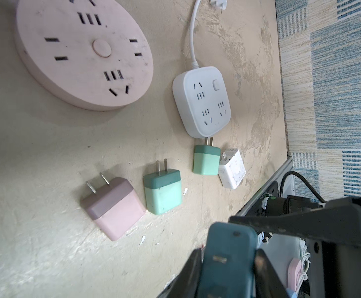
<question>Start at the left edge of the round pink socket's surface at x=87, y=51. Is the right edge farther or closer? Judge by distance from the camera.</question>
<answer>farther</answer>
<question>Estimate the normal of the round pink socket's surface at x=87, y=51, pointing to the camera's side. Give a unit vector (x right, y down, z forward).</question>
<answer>[0.59, 0.01, -0.81]</answer>
